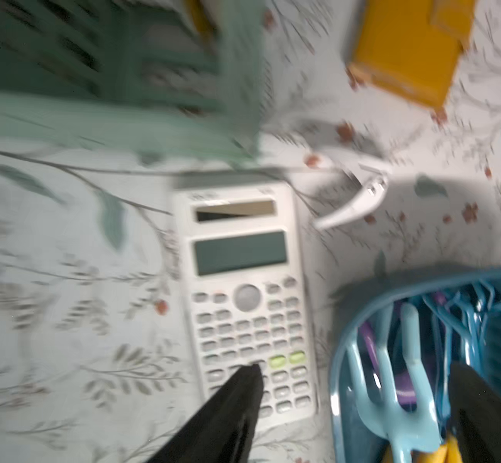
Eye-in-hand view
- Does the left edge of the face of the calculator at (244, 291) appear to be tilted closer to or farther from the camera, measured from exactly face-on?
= farther
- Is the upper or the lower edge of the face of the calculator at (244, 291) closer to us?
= upper
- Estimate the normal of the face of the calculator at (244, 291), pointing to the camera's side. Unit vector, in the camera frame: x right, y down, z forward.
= [-0.14, 0.10, -0.98]
